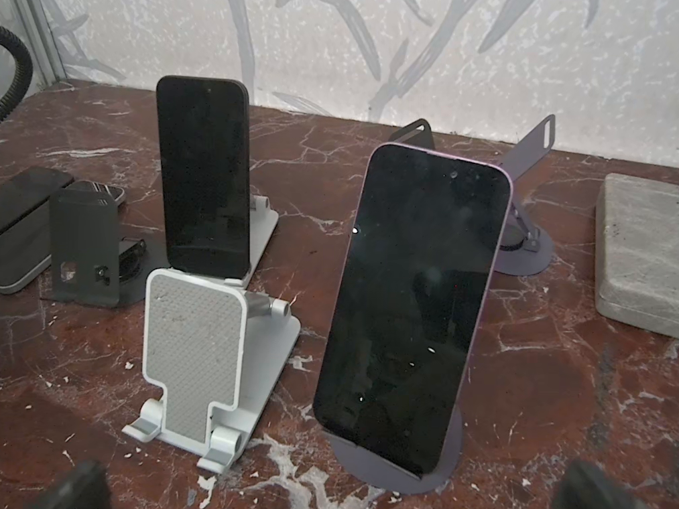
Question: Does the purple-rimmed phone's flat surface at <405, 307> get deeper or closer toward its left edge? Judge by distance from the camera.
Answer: deeper

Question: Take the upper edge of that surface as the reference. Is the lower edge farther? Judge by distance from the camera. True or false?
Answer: true

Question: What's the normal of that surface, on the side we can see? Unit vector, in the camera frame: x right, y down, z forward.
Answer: (-0.35, 0.07, -0.93)

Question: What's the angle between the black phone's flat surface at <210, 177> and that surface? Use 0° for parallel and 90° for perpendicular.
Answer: 20 degrees

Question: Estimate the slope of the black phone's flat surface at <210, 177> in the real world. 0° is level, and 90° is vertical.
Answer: 72 degrees

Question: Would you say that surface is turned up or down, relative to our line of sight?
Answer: down

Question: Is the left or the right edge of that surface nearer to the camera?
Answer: right

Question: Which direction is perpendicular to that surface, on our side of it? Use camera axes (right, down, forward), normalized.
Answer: (-0.17, 0.38, -0.91)

